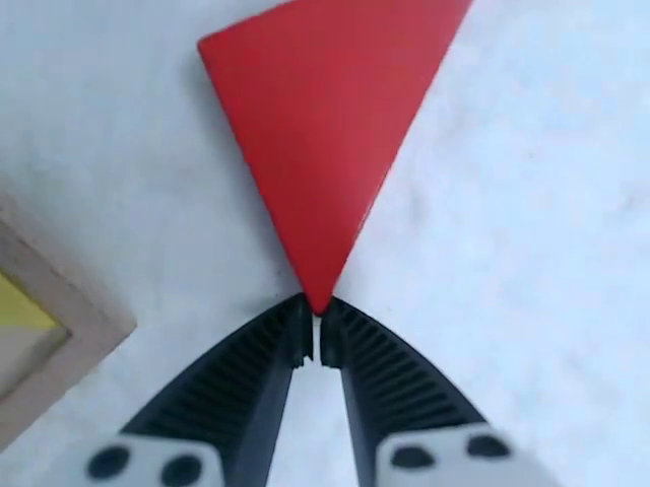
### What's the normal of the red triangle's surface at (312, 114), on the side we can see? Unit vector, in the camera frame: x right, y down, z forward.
x=0.03, y=0.28, z=-0.96

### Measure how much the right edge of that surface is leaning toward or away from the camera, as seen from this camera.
0°

